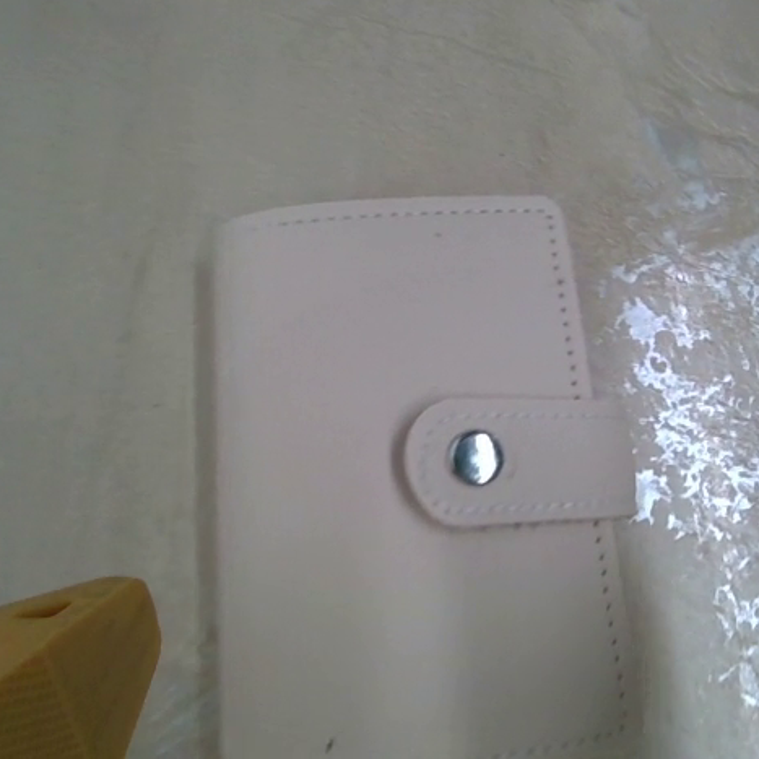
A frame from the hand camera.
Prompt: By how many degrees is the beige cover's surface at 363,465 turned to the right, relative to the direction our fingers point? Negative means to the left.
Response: 2

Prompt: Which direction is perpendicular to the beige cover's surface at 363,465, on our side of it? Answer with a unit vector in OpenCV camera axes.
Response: x=-0.10, y=-0.15, z=-0.98

